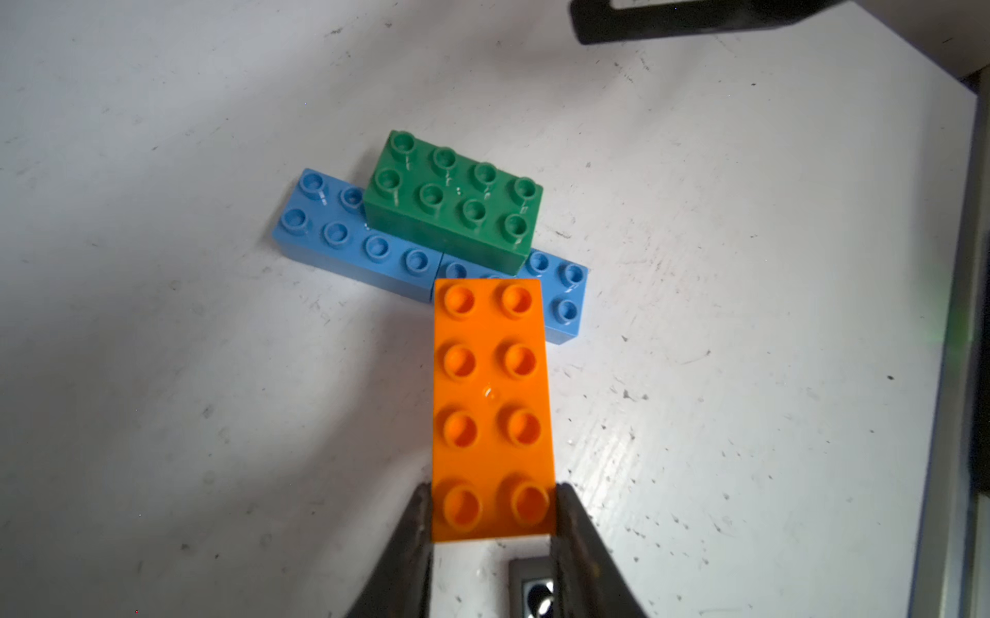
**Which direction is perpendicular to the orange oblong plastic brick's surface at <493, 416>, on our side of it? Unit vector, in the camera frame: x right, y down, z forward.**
x=0.10, y=-0.29, z=-0.95

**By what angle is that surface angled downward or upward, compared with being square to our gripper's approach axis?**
Up by 45°

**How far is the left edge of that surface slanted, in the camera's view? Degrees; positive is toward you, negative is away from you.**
5

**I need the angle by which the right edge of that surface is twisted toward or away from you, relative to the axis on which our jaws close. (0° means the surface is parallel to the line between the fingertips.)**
Away by 5°

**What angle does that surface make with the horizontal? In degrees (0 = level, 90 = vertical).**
6°

